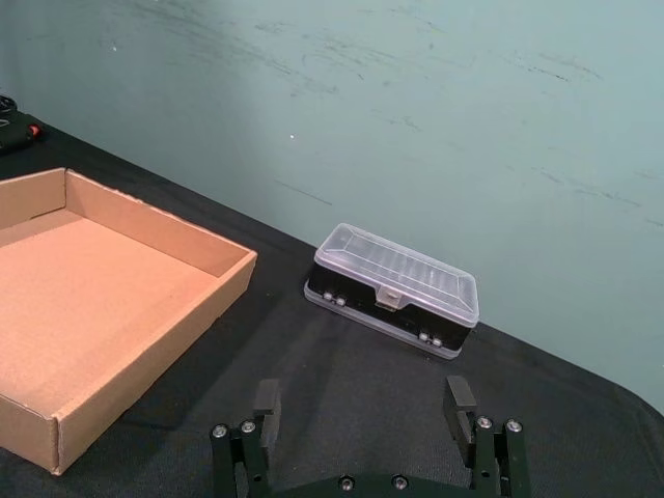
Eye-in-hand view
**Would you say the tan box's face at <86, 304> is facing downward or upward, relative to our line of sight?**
up

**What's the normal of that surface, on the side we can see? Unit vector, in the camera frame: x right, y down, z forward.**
[0.31, -0.84, -0.44]

